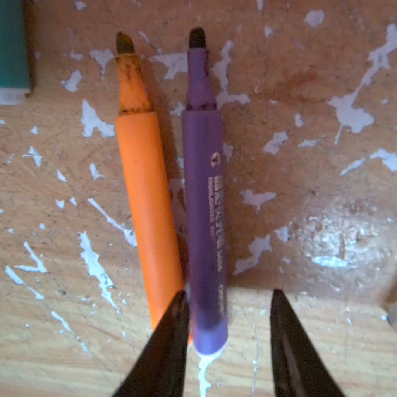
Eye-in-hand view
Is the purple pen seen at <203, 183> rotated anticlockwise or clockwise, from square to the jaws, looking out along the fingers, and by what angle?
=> 2 degrees anticlockwise
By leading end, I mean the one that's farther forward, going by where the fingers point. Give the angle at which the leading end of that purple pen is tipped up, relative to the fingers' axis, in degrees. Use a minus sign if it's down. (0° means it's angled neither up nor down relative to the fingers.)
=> 74
